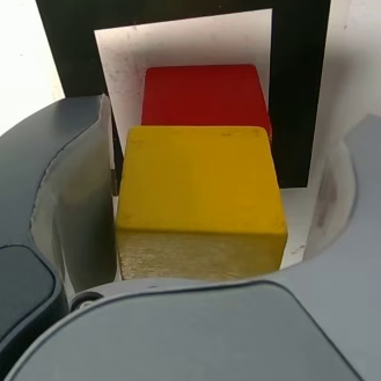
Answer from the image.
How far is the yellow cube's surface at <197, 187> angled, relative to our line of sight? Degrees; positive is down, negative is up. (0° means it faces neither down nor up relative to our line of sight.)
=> -39
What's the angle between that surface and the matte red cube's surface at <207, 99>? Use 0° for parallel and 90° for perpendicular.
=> 3 deg
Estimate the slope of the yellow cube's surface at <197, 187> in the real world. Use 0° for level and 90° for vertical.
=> 86 deg
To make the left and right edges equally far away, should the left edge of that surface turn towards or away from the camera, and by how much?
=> 0 deg
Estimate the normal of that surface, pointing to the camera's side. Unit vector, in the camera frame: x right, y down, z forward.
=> [0.00, -0.62, -0.78]
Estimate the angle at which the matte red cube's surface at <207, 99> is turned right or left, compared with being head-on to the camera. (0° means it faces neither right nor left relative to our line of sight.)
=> 1 deg right
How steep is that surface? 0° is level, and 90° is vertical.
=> 89 deg
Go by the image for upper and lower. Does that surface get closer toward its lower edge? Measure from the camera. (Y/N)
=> Y
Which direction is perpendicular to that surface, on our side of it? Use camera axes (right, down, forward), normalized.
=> [0.00, -0.67, -0.74]
